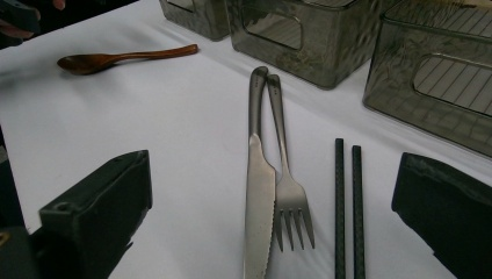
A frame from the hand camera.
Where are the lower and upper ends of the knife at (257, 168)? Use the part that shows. (262, 278) and (253, 67)
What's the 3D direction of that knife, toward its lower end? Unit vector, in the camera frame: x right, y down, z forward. (0.00, 0.71, -0.70)
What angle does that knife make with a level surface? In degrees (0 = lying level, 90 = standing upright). 2 degrees
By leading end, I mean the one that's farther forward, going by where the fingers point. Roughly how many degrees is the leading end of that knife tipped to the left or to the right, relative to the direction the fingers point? 0 degrees
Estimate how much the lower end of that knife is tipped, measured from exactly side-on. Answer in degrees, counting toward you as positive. 45
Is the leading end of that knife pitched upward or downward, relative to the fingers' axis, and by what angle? 28 degrees up
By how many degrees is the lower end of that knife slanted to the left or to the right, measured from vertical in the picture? 2 degrees right
